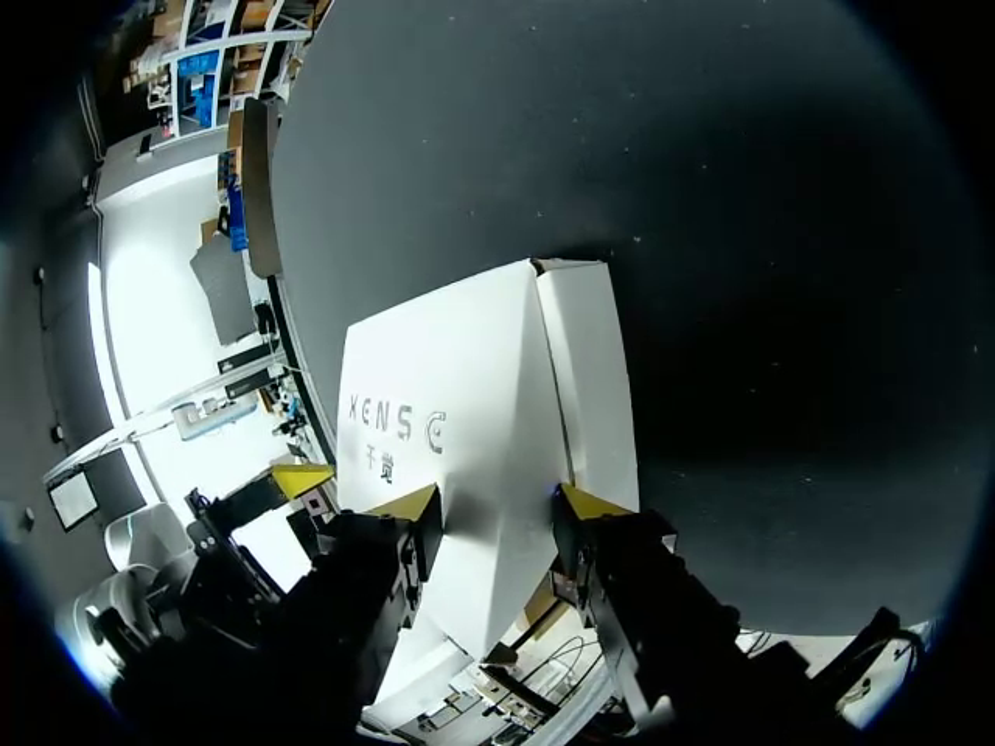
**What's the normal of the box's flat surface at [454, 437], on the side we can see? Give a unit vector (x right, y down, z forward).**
(-0.69, -0.06, -0.72)

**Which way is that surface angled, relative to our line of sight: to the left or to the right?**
To the left

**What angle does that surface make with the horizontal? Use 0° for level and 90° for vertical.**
23 degrees

